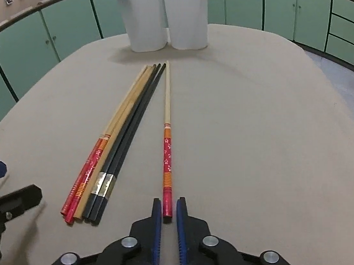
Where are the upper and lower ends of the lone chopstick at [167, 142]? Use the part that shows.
[167, 62] and [167, 223]
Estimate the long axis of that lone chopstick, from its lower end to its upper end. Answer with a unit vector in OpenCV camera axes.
x=-0.03, y=-0.68, z=0.74
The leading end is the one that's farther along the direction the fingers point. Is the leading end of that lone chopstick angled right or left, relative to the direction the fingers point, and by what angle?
0°.
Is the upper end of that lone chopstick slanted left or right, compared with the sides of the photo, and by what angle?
0°.
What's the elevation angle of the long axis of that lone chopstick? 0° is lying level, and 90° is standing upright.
1°.
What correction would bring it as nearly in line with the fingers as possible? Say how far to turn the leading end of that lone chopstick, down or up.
Turn it 34° down.
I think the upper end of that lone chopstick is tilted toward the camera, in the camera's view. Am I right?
No.
